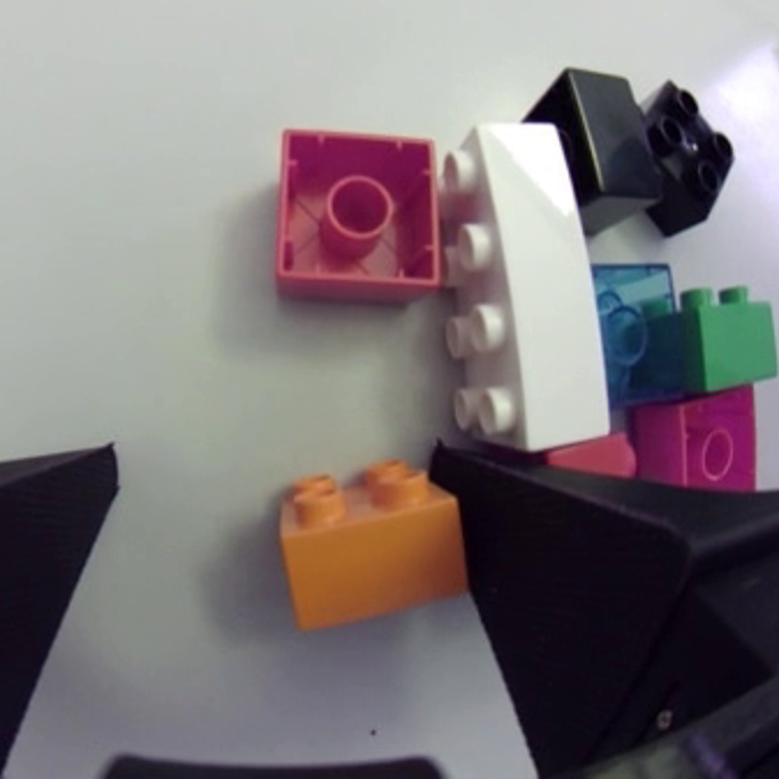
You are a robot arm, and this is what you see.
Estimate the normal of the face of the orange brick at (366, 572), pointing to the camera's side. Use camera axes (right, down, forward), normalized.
(0.21, -0.01, -0.98)
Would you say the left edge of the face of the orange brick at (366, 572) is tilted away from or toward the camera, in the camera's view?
toward the camera
